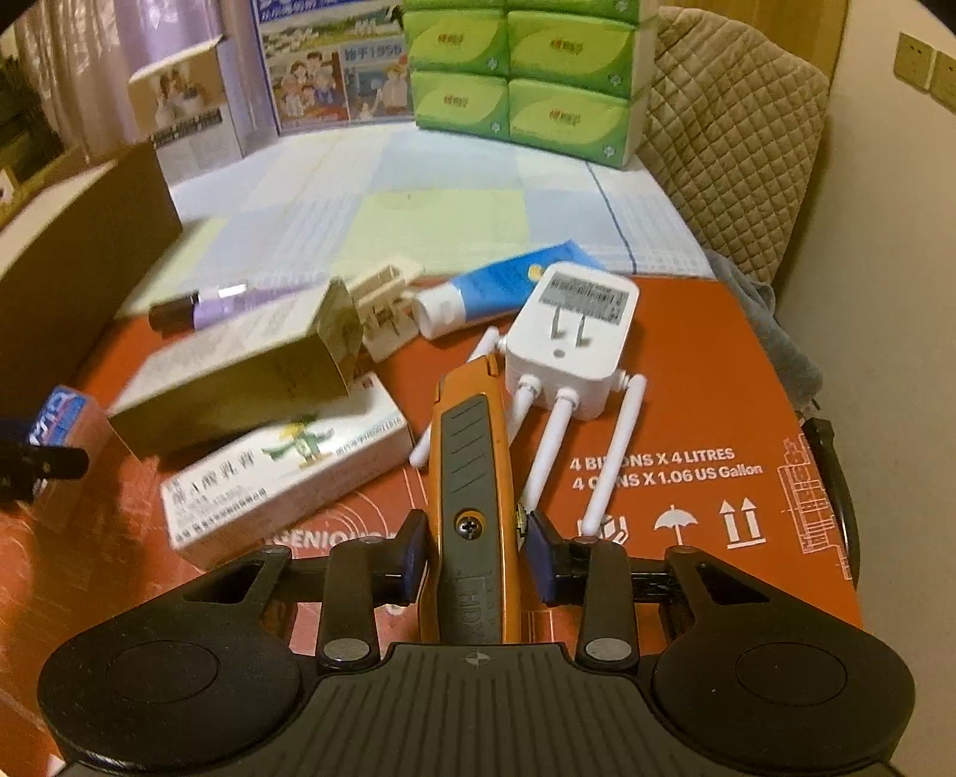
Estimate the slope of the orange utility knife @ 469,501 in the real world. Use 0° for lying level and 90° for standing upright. 2°
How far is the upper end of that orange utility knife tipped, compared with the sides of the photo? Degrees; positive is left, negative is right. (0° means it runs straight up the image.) 2
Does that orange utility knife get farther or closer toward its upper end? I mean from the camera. farther
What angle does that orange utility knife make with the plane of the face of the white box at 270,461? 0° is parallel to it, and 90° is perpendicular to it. 0°
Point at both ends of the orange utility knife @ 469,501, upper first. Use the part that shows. 465,356 and 474,644
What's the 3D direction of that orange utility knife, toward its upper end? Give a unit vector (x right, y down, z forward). [-0.04, -0.77, 0.64]
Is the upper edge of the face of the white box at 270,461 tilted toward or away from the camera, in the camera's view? away
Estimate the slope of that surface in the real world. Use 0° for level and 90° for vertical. 1°
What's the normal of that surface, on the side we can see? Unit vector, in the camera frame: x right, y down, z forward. [-0.02, -0.63, -0.78]
